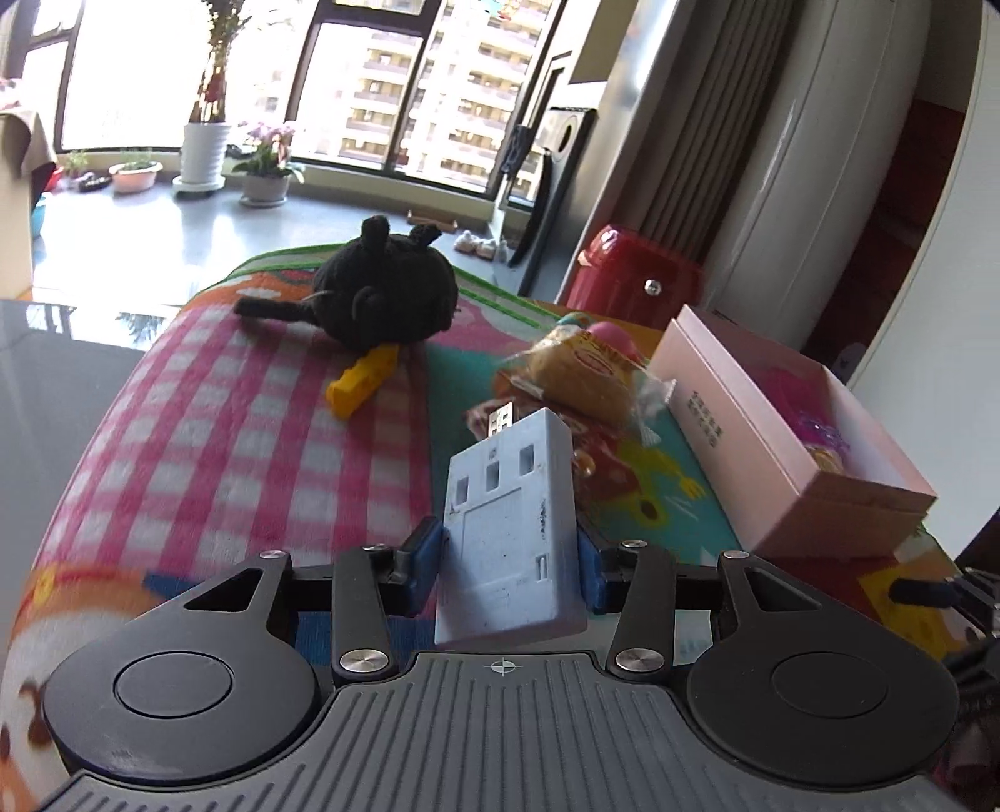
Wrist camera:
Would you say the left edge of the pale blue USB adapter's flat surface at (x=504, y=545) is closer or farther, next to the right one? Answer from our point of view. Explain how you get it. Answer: Normal (right, down, forward): [-0.58, -0.53, -0.62]
Result: Farther.
